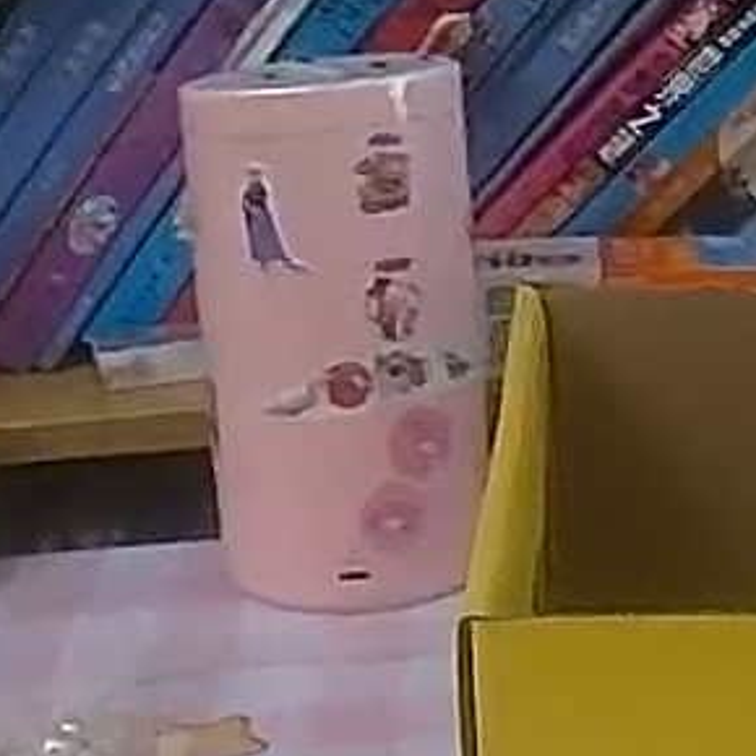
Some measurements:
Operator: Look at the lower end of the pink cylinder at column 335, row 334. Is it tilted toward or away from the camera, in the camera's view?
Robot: Away
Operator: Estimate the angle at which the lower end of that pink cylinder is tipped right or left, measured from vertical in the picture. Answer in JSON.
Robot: {"direction": "right", "degrees": 4}
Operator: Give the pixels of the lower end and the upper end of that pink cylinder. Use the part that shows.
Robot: column 353, row 610 and column 319, row 59
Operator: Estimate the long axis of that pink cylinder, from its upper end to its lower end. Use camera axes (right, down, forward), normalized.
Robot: x=0.06, y=0.97, z=0.25
